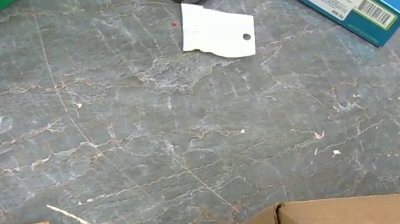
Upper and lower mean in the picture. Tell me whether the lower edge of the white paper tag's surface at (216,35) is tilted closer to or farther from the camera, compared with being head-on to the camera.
closer

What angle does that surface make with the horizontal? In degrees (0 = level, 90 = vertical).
6°

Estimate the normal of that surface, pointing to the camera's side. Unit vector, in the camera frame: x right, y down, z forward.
(0.07, -0.48, -0.87)

